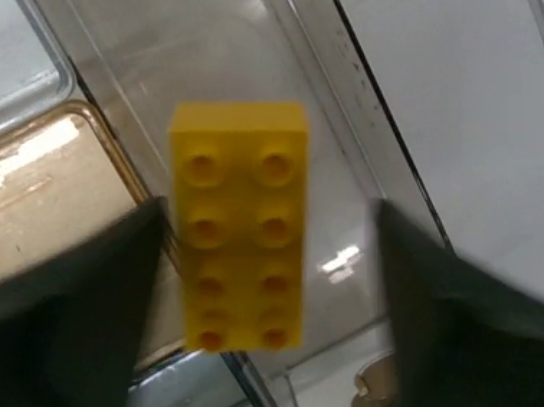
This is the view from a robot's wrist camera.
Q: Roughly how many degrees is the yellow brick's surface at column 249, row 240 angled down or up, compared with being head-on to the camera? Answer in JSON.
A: {"direction": "down", "degrees": 30}
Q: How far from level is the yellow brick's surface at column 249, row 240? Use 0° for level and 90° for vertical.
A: 11°
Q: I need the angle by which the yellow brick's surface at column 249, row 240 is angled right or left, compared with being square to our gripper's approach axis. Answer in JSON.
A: {"direction": "right", "degrees": 5}
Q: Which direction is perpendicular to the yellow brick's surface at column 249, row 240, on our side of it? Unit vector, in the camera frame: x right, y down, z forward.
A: x=0.03, y=0.44, z=-0.90
